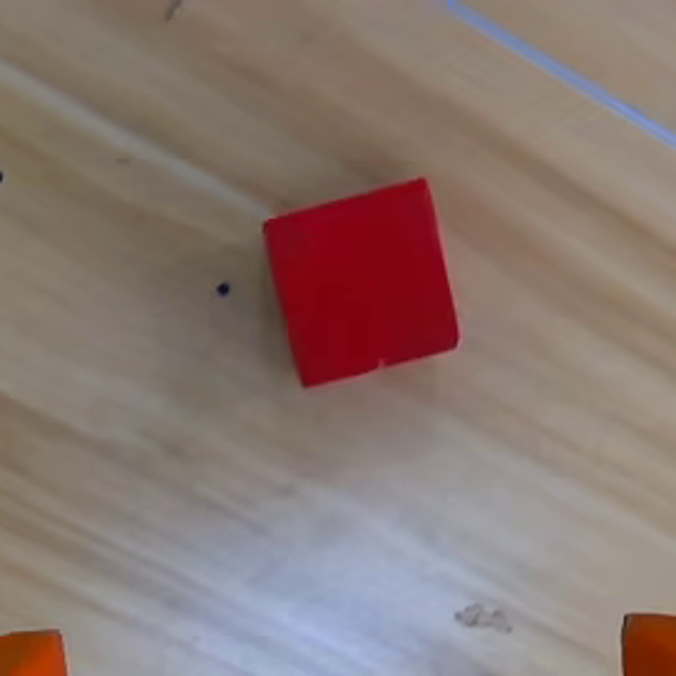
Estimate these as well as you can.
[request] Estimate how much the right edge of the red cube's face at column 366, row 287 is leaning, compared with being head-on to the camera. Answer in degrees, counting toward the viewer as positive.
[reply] -5
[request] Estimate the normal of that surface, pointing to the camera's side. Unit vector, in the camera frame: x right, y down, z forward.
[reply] x=0.05, y=0.01, z=-1.00
